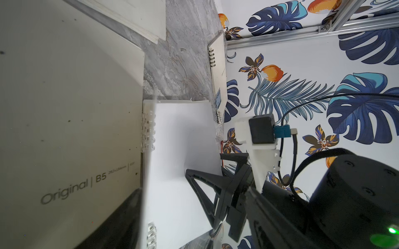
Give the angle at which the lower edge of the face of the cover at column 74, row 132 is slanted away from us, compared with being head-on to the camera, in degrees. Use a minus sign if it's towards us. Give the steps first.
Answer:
Normal (right, down, forward): (0.93, 0.05, -0.36)
Result: 5
